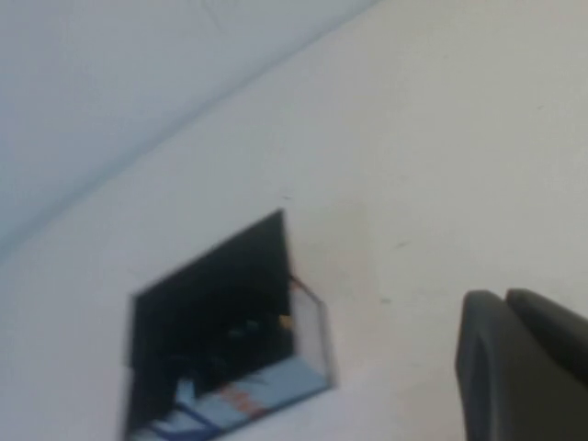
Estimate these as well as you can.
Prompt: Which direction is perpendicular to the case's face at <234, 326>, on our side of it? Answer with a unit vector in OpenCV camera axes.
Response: x=-0.61, y=-0.51, z=-0.60

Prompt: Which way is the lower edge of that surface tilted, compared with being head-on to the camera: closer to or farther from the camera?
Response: closer to the camera

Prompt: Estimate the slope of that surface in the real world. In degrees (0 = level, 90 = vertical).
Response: 8°

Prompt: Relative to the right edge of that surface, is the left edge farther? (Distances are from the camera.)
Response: yes

